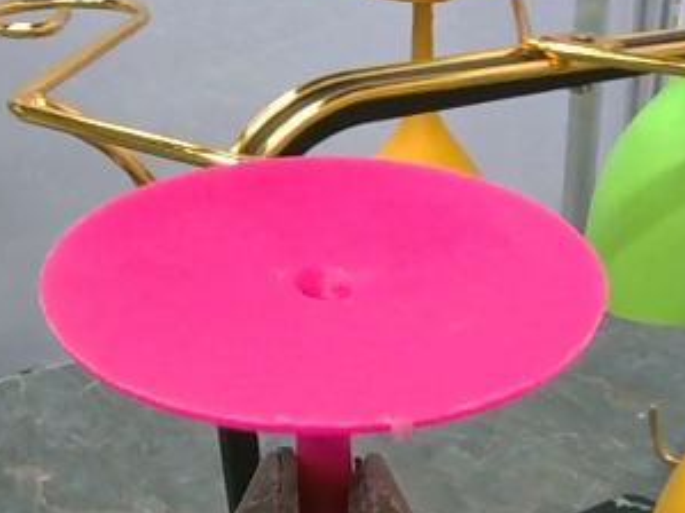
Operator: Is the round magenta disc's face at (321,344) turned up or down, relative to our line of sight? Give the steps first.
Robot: Normal (right, down, forward): (0.00, -0.88, -0.48)
Result: up
